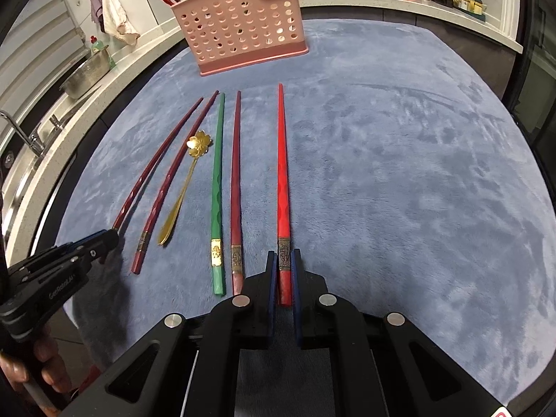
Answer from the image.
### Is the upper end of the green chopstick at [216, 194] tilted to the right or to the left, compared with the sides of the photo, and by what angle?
1 deg right

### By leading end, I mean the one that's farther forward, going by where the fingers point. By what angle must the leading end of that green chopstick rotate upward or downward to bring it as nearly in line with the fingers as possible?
Turn it 43 deg down

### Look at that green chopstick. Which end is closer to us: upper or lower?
Lower

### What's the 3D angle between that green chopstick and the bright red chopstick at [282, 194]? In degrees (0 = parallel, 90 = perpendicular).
8 deg

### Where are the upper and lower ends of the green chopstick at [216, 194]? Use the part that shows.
[223, 93] and [219, 295]

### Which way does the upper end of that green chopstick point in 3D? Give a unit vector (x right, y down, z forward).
[-0.14, -0.85, 0.51]

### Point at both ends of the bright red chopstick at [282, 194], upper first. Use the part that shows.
[281, 83] and [284, 306]

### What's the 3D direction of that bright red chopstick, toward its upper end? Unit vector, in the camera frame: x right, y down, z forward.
[0.00, -0.84, 0.54]

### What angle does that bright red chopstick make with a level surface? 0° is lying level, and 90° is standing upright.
4 deg

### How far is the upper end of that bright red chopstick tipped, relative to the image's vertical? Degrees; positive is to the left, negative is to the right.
1

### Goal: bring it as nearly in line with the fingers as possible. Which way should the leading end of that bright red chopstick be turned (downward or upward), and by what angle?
Turn it 42 deg down

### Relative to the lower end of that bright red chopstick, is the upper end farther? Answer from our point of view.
Yep

